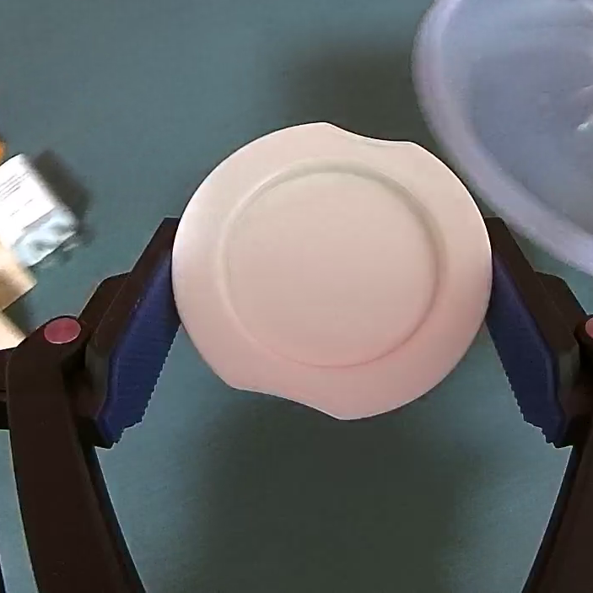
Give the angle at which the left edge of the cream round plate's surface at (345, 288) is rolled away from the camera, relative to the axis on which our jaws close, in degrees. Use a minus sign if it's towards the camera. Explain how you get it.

Normal (right, down, forward): (-0.05, -0.15, -0.99)
Line between the fingertips: (1.00, 0.02, -0.06)
Result: -1

